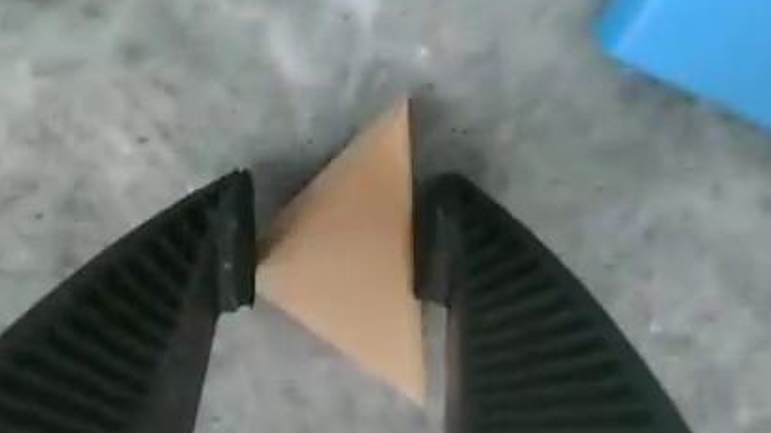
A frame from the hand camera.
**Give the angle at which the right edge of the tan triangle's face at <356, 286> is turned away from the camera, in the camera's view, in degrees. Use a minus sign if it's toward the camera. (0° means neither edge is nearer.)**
3

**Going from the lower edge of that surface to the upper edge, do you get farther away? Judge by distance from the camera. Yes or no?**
no

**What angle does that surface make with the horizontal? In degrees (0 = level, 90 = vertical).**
7 deg

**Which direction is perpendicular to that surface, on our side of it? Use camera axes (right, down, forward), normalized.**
x=0.07, y=0.50, z=-0.86

